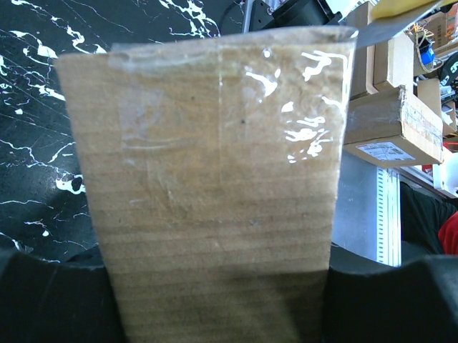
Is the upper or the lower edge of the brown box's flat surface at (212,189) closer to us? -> the upper edge
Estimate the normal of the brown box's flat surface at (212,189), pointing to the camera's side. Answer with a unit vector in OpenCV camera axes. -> x=0.03, y=0.34, z=-0.94
